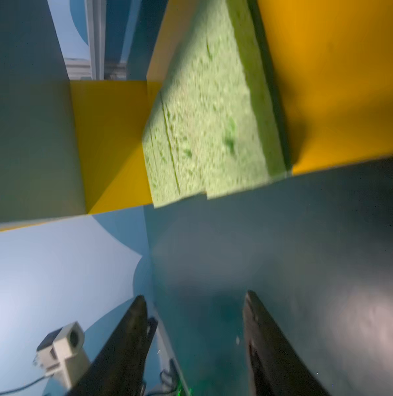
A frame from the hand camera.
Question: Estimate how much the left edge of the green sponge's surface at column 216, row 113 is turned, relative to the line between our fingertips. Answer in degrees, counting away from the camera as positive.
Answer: 67

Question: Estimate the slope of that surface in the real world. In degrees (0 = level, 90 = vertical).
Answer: 0 degrees

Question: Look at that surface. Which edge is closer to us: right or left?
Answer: The right edge

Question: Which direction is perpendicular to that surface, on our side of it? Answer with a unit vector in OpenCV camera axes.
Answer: (-0.91, 0.17, -0.38)

